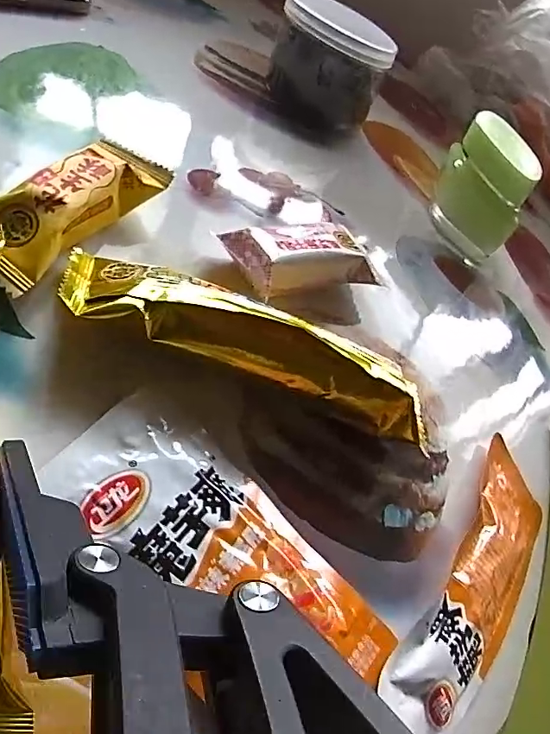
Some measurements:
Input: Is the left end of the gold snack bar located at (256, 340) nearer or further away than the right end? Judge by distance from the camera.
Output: Nearer.
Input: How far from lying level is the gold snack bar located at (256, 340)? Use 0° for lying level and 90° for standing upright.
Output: 0°.
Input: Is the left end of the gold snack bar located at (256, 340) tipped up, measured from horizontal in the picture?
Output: Yes.
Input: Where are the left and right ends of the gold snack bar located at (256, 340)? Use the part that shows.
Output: (66, 265) and (436, 423)
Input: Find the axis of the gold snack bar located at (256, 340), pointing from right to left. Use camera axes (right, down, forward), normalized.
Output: (-0.88, -0.35, -0.32)
